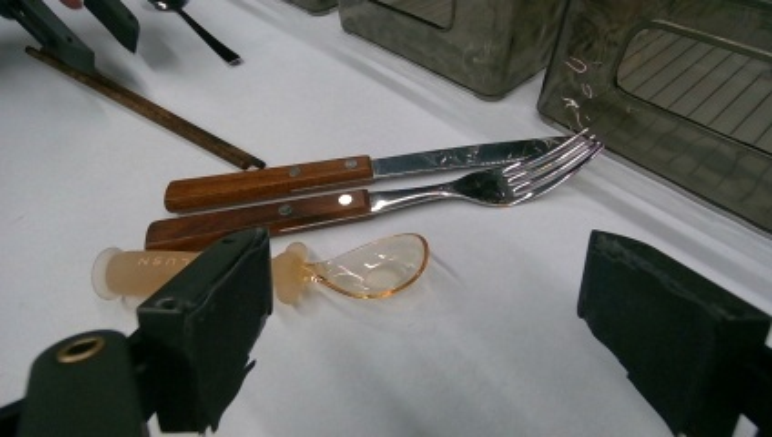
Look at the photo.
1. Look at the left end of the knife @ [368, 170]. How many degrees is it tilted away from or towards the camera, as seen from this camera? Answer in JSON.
{"direction": "towards", "degrees": 5}
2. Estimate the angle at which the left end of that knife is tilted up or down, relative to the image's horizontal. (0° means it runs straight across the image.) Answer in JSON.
{"direction": "down", "degrees": 8}
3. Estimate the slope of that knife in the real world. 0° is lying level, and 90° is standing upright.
3 degrees
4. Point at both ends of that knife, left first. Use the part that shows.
[163, 198] and [569, 143]
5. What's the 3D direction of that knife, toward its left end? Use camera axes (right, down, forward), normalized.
[-0.99, 0.14, -0.09]
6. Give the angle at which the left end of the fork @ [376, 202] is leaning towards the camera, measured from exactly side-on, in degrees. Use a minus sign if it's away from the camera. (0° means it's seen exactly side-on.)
6
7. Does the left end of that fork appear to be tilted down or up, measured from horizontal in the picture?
down
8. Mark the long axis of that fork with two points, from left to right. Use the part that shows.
[144, 237] and [605, 168]
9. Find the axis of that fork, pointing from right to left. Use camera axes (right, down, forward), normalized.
[-0.98, 0.15, -0.10]
